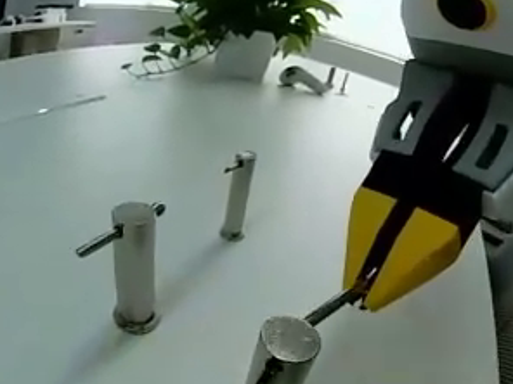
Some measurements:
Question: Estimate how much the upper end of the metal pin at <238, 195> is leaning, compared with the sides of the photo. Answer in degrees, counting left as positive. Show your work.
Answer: Ends: upper <246, 150>; lower <230, 240>
Result: -10

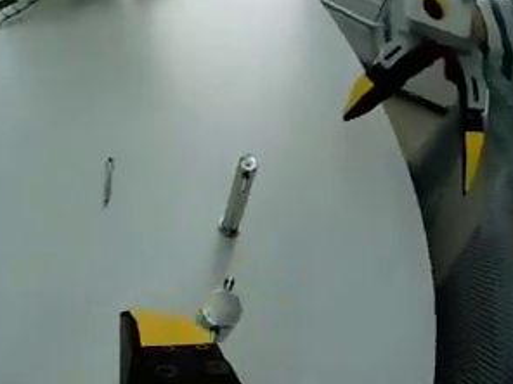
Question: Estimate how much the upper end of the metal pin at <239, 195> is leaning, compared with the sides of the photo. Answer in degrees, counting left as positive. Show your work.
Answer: Ends: upper <250, 154>; lower <225, 235>
Result: -17

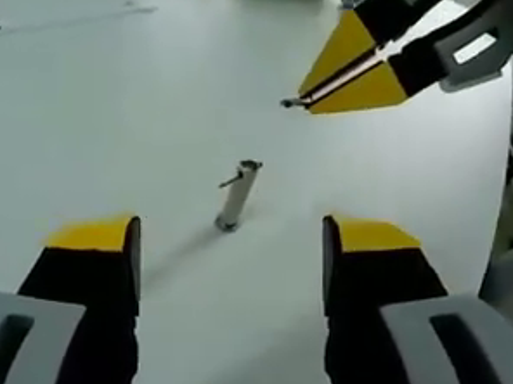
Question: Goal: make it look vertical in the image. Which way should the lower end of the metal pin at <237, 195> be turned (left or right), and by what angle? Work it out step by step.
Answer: Ends: lower <224, 231>; upper <251, 158>
Result: Turn it right by 21 degrees.

